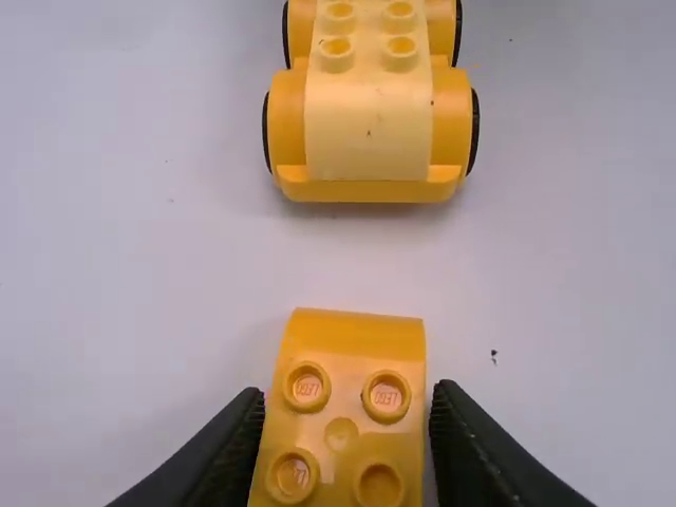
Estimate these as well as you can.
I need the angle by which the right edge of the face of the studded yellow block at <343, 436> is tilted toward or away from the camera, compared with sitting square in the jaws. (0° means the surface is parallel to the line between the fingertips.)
2° toward

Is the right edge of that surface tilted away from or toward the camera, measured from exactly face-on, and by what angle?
3° toward

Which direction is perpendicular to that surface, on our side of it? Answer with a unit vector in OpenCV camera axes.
(-0.06, -0.47, -0.88)

